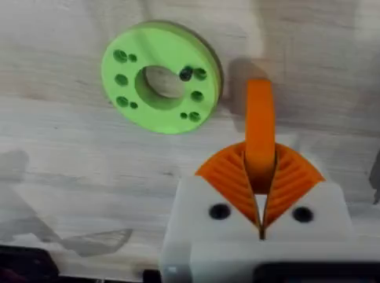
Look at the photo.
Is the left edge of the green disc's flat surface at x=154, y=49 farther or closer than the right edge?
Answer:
farther
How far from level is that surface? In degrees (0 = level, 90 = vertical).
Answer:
0°
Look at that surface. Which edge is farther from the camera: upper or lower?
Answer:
the lower edge
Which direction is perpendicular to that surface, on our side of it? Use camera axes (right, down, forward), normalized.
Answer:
[-0.21, 0.60, -0.77]
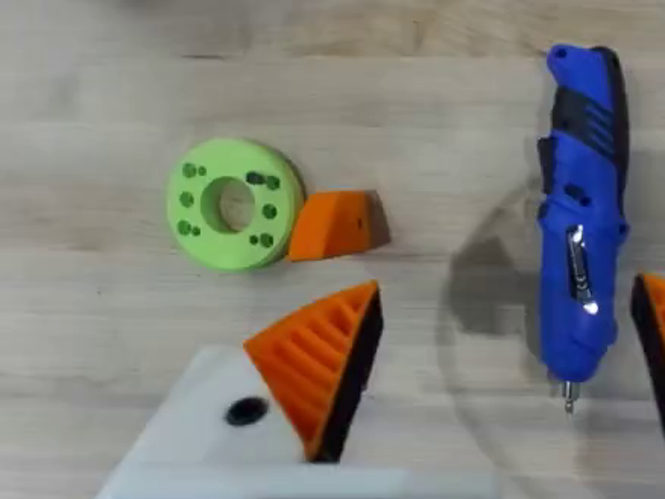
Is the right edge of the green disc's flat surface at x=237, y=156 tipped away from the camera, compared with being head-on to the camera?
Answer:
no
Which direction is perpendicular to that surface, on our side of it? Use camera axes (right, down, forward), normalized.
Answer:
[-0.36, 0.06, -0.93]
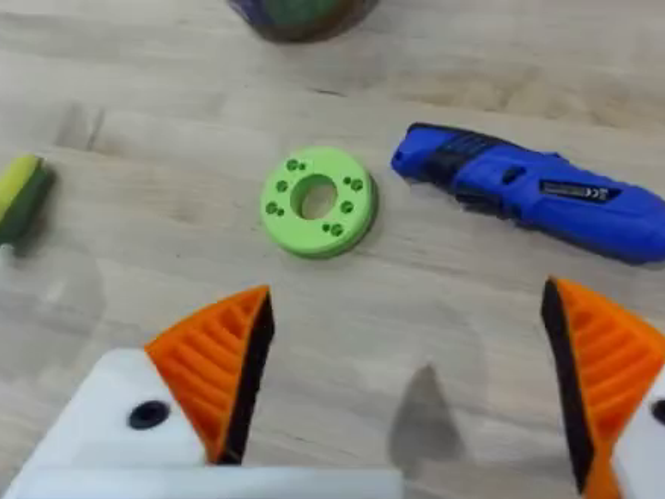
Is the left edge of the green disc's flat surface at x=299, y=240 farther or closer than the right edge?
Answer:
farther
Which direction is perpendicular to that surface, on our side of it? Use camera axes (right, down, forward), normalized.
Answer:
[-0.30, -0.31, -0.90]
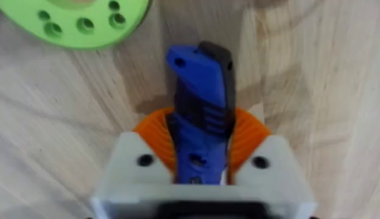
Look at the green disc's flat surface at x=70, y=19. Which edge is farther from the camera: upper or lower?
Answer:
the lower edge
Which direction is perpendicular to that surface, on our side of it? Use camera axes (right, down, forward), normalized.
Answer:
[0.07, 0.59, -0.80]
